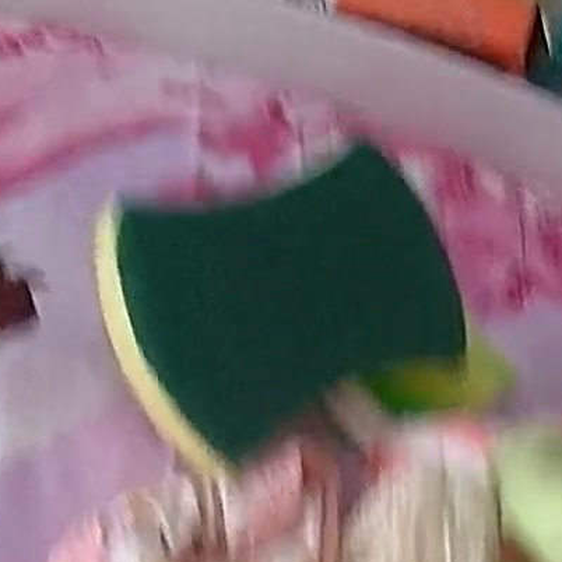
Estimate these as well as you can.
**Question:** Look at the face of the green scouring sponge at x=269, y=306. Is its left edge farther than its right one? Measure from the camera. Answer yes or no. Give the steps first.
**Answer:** Normal (right, down, forward): [0.36, -0.21, -0.91]
Result: No

